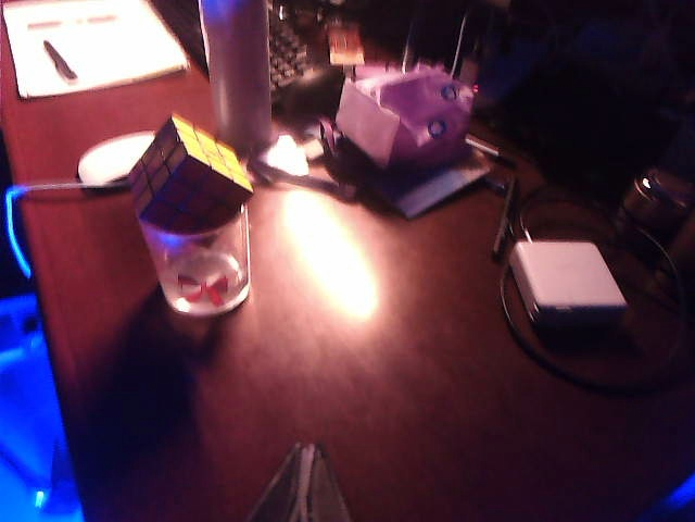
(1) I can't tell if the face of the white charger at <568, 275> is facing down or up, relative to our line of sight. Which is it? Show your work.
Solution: Normal (right, down, forward): [0.05, -0.68, -0.74]
Result: Up.
